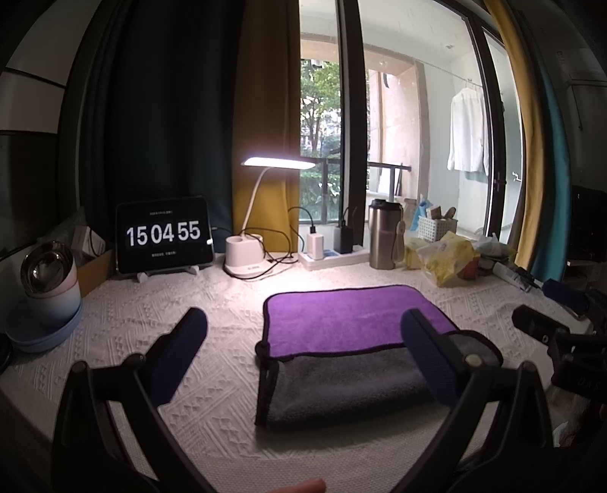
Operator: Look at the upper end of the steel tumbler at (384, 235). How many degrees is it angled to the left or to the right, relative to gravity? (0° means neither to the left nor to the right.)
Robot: 0°
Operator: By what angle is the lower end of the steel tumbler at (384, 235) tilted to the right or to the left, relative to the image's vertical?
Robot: 6° left
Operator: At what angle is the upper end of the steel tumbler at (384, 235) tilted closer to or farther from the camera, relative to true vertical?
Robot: 1° farther
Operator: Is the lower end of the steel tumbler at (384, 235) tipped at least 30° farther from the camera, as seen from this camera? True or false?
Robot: false
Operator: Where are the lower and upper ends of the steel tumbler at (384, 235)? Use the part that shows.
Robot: (379, 269) and (387, 200)
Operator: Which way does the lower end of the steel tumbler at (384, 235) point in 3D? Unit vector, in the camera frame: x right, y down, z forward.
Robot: [-0.02, 0.95, 0.30]
